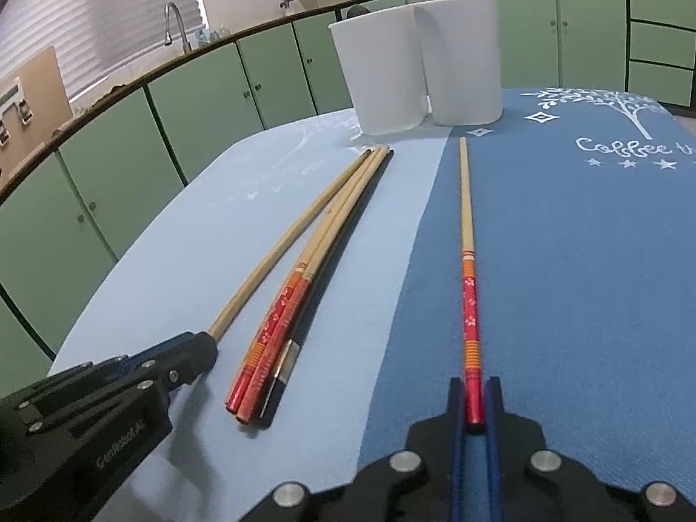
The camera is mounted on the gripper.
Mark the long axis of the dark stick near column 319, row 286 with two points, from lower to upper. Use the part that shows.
column 261, row 428 and column 392, row 150
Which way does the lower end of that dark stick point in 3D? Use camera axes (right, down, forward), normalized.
[-0.29, 0.64, -0.71]
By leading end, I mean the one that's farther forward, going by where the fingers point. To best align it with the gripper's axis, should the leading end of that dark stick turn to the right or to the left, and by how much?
Turn it 4 degrees left
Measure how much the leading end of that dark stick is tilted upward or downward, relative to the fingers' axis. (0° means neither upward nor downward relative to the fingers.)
31 degrees up
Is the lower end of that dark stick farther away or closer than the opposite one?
Closer
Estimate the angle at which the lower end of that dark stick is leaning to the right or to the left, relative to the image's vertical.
25 degrees left
